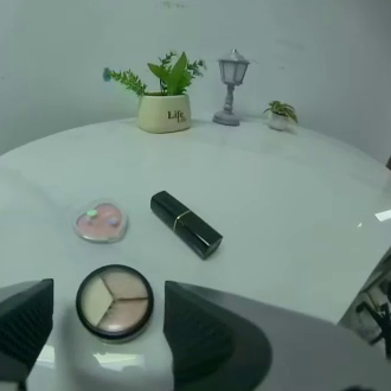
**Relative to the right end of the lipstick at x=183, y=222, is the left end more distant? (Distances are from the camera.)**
yes

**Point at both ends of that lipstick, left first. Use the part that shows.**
x=153, y=195 and x=215, y=250

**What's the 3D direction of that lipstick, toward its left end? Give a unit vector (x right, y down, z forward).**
(-0.73, -0.53, 0.42)

